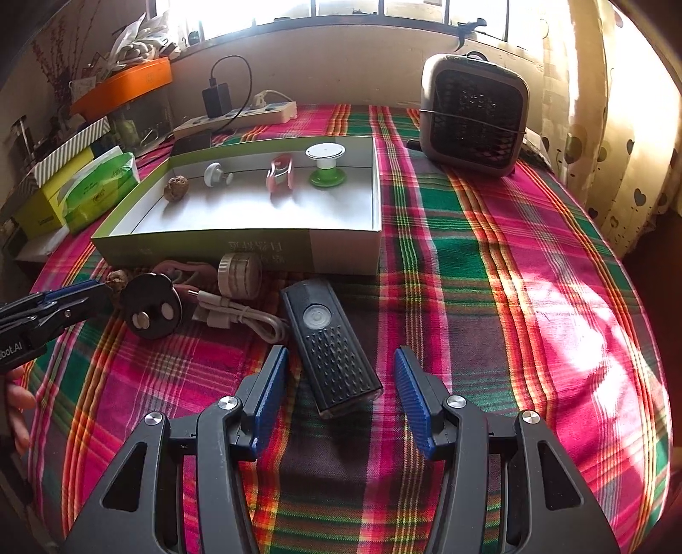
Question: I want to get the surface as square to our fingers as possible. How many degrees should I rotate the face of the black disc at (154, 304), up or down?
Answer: turn it down by 5°

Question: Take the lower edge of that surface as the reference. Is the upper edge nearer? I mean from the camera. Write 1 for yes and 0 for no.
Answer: 1

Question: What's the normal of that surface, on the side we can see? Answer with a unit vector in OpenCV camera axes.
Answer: [0.17, 0.13, -0.98]

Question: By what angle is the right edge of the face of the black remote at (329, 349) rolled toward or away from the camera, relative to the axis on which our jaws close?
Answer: toward by 3°

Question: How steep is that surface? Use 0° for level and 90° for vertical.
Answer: 1°

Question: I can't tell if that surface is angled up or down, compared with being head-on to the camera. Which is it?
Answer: up

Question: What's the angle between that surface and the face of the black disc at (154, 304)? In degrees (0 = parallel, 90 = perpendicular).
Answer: 50°

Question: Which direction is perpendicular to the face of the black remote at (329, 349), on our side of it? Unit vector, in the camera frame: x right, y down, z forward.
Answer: [-0.04, -0.65, -0.76]

